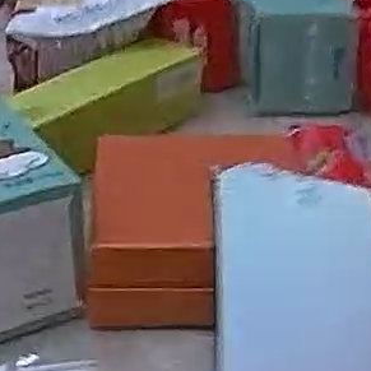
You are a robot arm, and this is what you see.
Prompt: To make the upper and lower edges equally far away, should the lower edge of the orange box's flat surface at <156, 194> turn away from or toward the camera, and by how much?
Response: turn it away from the camera by 57 deg

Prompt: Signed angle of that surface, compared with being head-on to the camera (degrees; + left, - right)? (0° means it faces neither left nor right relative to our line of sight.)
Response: -1

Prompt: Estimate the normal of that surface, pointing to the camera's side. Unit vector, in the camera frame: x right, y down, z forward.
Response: (0.03, -0.85, -0.53)

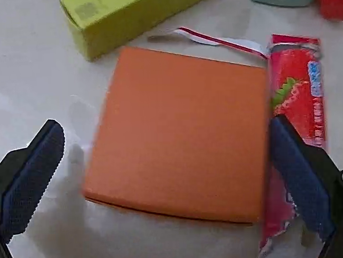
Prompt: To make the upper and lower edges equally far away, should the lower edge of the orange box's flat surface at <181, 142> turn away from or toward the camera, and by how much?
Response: turn it away from the camera by 15 deg

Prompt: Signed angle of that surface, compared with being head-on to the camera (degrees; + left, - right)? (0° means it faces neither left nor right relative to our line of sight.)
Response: -6

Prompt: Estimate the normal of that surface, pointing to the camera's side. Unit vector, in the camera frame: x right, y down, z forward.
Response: (0.06, -0.30, -0.95)

